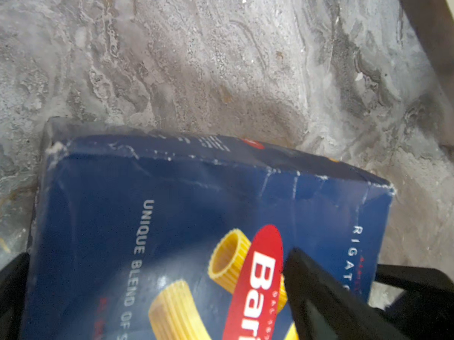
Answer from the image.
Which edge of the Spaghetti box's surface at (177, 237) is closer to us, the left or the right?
left
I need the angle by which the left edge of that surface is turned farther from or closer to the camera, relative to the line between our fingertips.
23 deg closer
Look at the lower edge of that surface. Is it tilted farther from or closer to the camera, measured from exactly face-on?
farther
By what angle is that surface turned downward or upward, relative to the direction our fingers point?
20 deg up
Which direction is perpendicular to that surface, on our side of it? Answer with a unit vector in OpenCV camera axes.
x=0.62, y=0.25, z=-0.75
